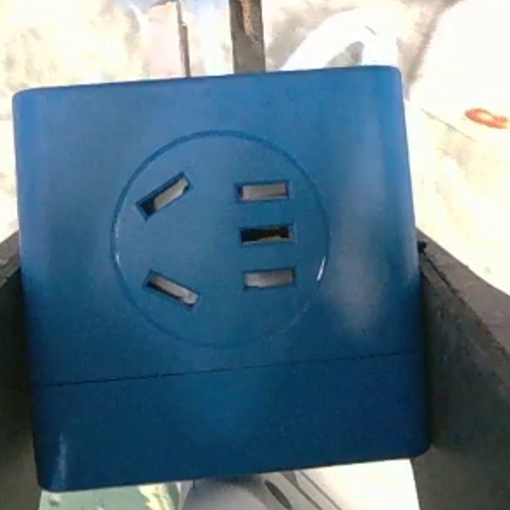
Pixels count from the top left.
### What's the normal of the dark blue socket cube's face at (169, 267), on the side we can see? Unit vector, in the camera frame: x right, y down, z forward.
(0.03, 0.09, -1.00)

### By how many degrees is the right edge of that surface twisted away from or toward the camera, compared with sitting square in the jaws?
3° away from the camera

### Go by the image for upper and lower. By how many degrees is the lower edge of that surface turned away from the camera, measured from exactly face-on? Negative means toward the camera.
6

